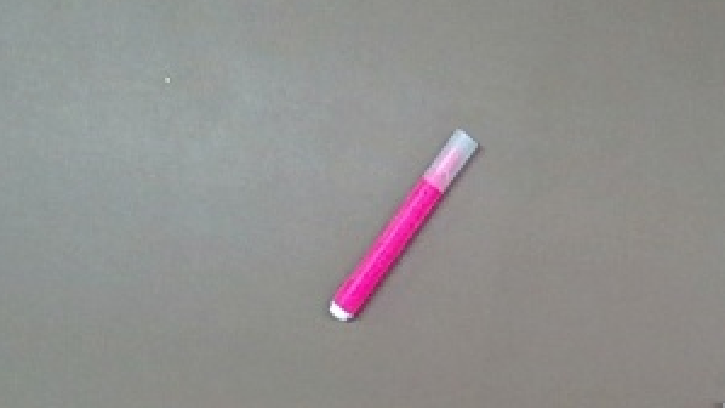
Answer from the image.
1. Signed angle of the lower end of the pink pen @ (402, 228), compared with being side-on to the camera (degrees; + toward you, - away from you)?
0
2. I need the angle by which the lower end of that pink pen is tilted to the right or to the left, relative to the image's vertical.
To the left by 36 degrees.
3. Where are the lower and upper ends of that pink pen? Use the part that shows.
(337, 318) and (468, 135)
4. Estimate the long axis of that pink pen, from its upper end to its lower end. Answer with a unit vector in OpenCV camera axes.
(-0.59, 0.81, 0.00)
